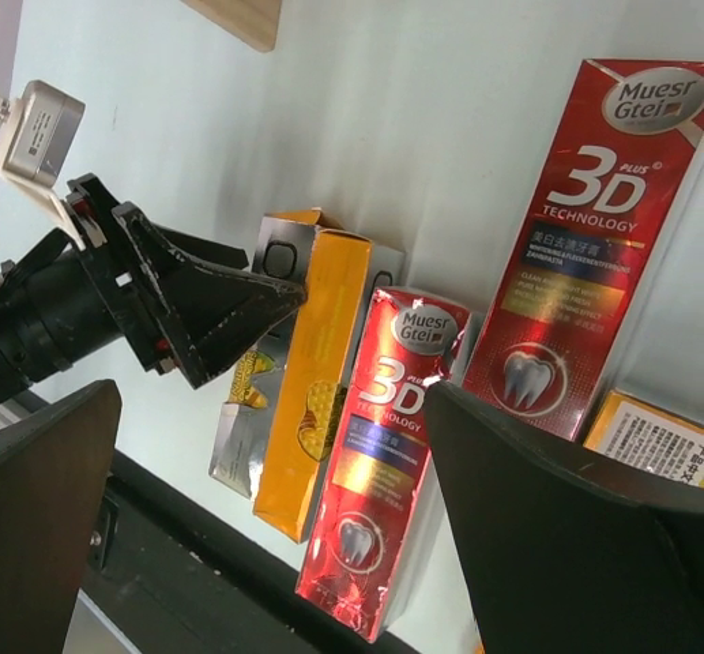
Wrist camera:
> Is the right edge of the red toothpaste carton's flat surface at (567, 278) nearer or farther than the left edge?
nearer
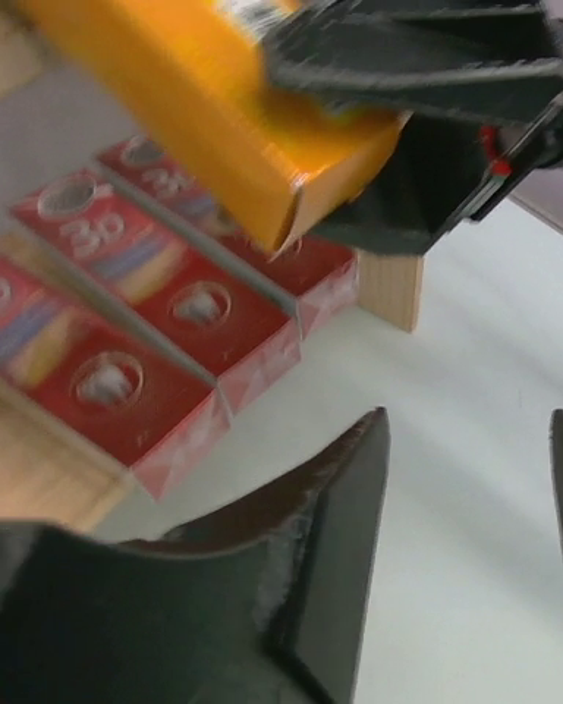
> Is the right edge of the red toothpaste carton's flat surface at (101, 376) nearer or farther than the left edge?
nearer
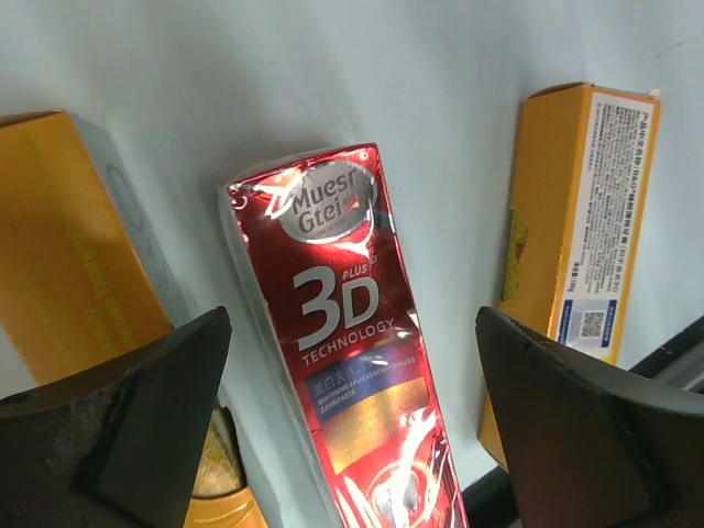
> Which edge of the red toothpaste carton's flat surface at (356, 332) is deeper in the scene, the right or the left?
the right edge
